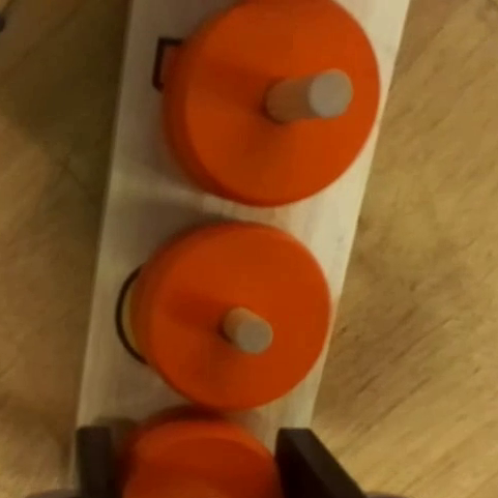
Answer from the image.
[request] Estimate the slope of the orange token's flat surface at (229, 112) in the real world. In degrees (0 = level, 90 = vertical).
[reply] 4 degrees.
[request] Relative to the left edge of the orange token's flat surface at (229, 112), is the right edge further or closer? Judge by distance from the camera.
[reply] Further.
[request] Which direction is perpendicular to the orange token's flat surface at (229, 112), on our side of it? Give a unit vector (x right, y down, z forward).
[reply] [0.21, 0.22, -0.95]
